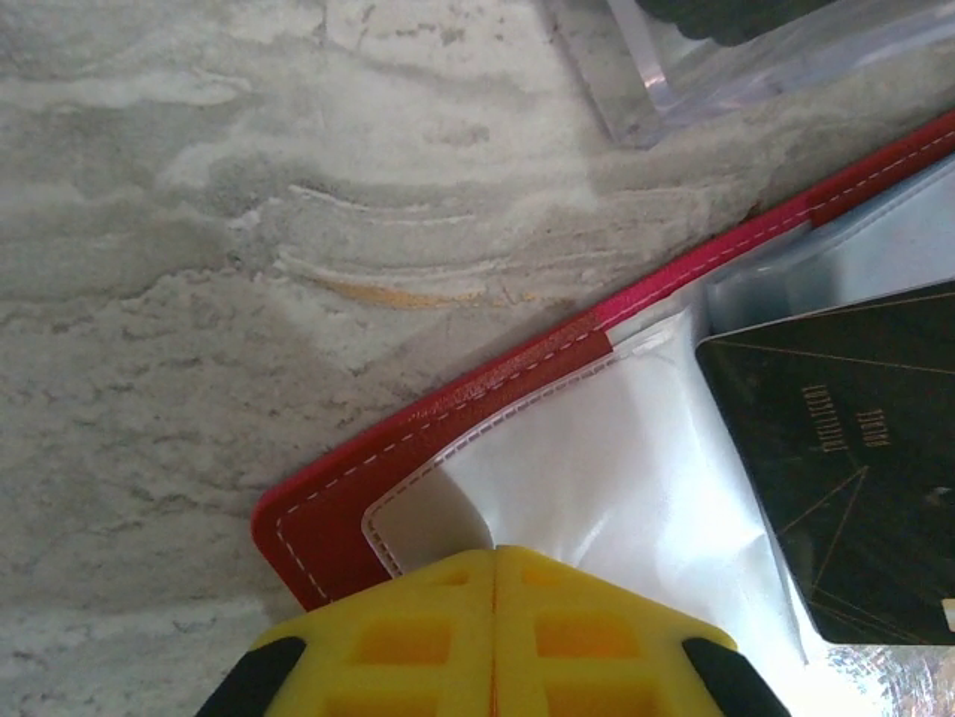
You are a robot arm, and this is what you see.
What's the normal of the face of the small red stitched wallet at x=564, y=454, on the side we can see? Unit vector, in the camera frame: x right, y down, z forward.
[0.31, 0.20, -0.93]
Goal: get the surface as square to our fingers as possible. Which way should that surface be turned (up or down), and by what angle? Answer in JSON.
{"turn": "down", "degrees": 13}
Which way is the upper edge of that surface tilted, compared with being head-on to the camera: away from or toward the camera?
Toward.
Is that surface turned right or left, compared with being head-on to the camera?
Right.
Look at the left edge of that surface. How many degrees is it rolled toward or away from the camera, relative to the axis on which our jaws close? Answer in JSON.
{"direction": "toward", "degrees": 19}
